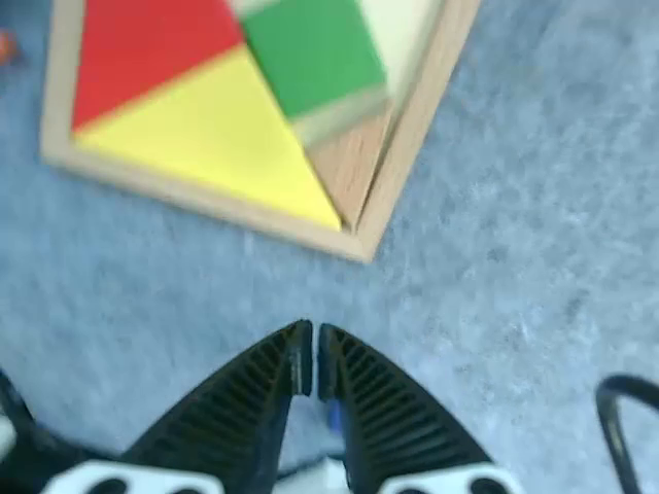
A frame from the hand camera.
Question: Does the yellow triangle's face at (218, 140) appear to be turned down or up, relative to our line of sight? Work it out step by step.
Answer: Normal (right, down, forward): x=-0.05, y=0.42, z=-0.91
Result: down

